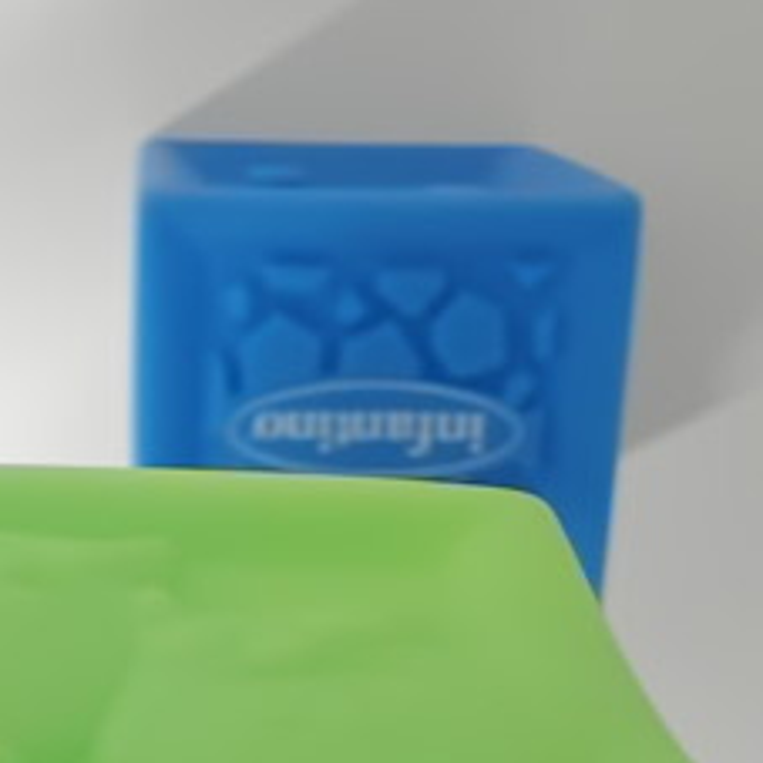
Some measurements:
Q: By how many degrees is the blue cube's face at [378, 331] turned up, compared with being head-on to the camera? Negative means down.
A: -11
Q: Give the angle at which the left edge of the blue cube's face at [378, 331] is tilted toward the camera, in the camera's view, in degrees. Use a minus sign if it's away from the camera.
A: 8
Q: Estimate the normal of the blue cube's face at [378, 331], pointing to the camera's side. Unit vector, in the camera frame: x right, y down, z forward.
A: x=0.13, y=0.21, z=-0.97
